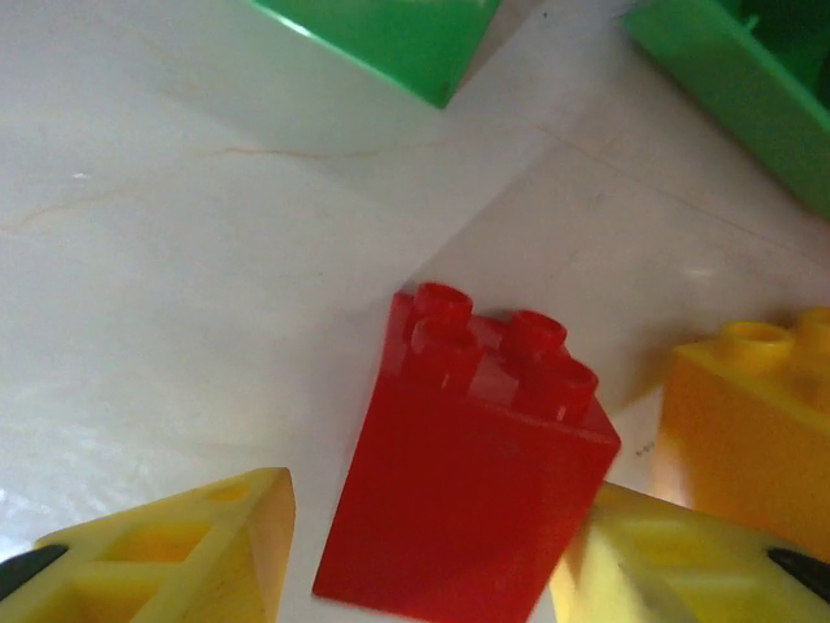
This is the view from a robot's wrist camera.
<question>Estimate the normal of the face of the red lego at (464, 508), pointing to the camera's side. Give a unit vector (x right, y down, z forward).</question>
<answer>[-0.04, 0.35, -0.94]</answer>
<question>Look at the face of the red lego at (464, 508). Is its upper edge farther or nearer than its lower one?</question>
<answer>nearer</answer>
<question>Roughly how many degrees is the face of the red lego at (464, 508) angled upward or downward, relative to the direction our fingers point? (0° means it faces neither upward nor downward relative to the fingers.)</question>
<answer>6° up</answer>
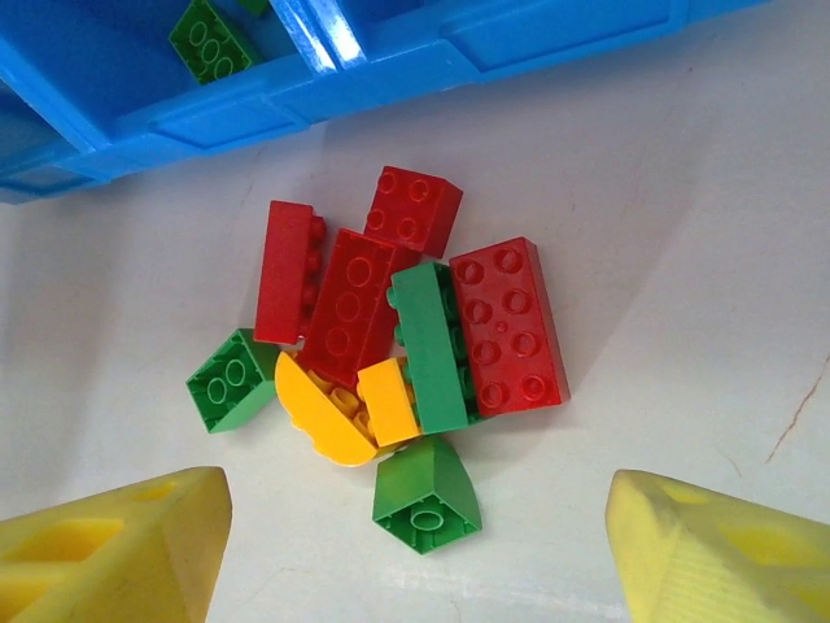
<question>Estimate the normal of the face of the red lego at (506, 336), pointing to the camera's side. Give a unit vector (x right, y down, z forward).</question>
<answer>[-0.45, -0.05, -0.89]</answer>
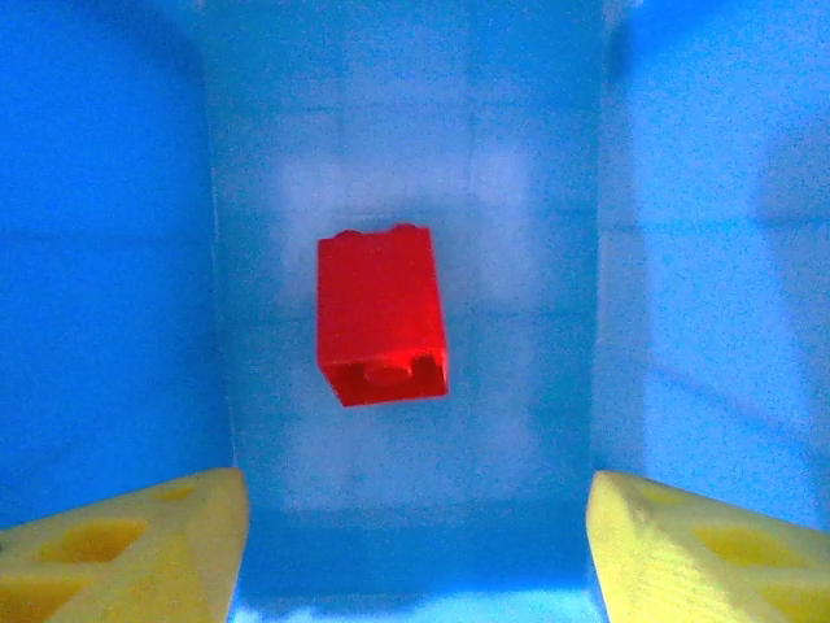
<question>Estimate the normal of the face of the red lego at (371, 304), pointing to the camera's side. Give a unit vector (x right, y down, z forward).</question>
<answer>[-0.04, -0.44, -0.90]</answer>
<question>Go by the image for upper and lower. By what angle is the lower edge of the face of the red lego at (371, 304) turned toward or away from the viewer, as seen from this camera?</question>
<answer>27° toward</answer>
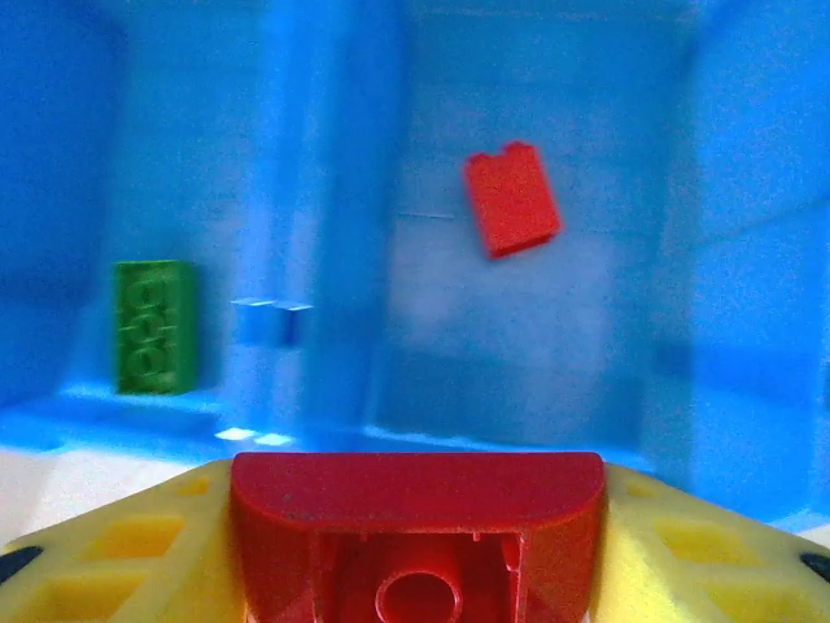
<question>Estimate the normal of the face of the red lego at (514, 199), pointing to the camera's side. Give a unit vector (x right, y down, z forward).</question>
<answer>[-0.12, -0.01, -0.99]</answer>
